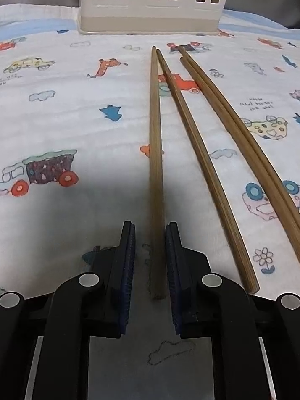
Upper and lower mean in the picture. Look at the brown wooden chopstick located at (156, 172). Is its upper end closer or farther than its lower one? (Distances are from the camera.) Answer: Farther.
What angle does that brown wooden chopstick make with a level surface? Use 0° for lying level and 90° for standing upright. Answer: 1°.
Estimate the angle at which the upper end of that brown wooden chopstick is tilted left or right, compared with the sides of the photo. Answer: 1° left.
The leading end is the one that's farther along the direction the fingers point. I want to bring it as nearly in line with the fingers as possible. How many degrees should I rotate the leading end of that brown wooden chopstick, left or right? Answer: 0°.
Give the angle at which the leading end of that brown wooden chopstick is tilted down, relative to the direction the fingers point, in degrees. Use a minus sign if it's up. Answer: -36
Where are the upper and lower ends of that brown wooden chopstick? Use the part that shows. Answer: (153, 46) and (158, 298)
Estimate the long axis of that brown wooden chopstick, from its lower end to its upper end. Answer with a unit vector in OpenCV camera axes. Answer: x=0.00, y=-0.86, z=0.51
